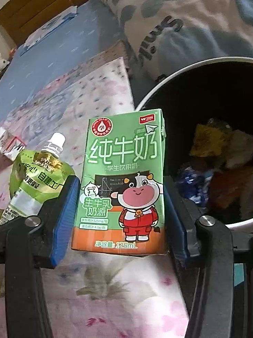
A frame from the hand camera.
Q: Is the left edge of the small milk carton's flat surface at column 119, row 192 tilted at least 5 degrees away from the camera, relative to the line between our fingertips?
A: yes
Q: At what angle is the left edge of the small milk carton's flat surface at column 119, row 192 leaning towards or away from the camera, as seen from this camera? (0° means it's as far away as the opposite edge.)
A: away by 16 degrees
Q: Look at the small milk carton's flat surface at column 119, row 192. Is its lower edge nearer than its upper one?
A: yes
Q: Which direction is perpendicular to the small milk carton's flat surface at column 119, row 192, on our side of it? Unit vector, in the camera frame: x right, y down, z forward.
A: x=-0.24, y=-0.39, z=-0.89
